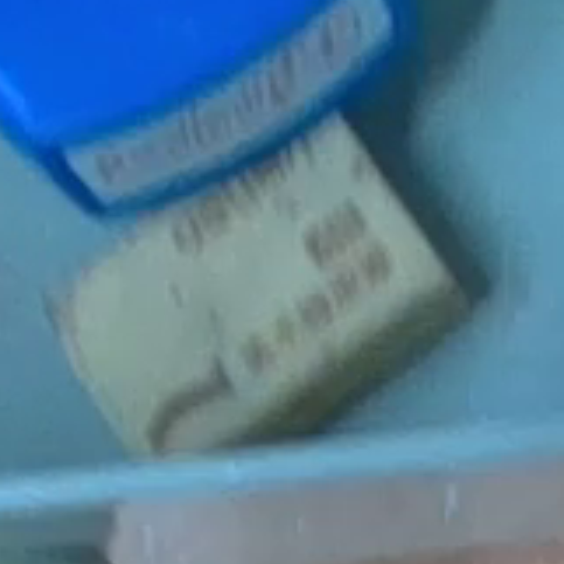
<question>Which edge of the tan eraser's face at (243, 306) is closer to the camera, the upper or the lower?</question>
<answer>the lower edge</answer>
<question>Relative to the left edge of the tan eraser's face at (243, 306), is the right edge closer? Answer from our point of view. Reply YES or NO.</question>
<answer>YES</answer>
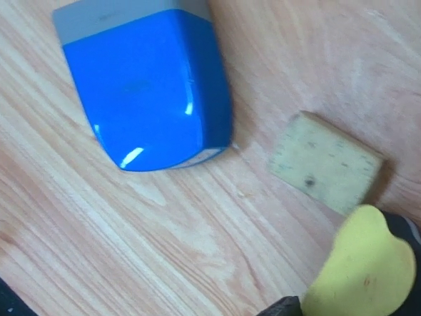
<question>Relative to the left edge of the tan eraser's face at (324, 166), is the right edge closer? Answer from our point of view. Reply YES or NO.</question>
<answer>YES</answer>
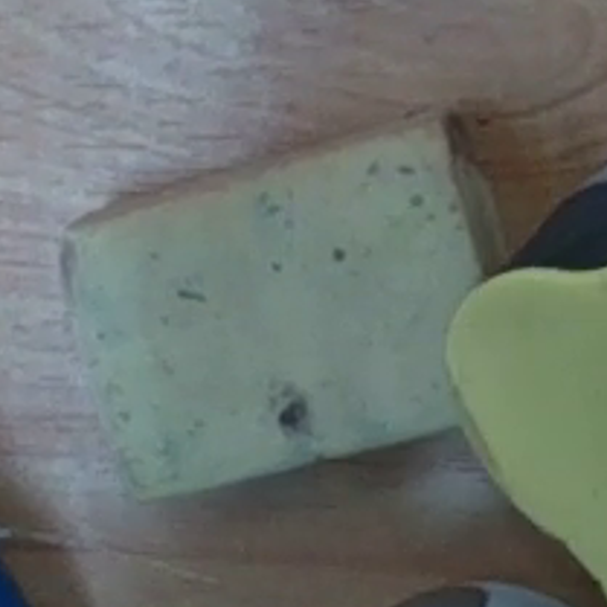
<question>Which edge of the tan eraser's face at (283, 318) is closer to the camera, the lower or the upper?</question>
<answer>the upper edge</answer>
